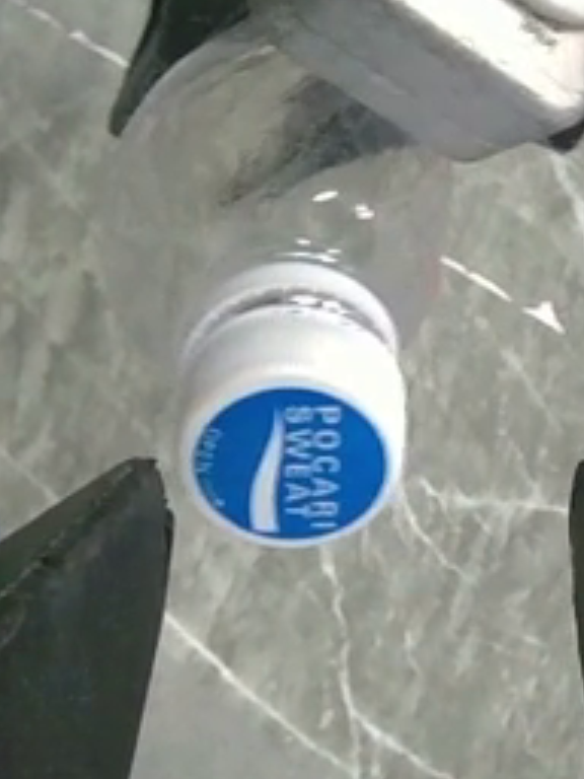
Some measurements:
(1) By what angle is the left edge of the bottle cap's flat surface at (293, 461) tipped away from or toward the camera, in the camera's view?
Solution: Toward by 3 deg.
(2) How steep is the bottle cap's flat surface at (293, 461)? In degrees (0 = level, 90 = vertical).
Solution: 33 deg.
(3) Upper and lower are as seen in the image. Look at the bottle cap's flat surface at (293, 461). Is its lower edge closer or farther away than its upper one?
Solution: Farther away.
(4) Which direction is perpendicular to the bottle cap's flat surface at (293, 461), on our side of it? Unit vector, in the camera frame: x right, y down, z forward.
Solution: (0.04, 0.48, -0.87)
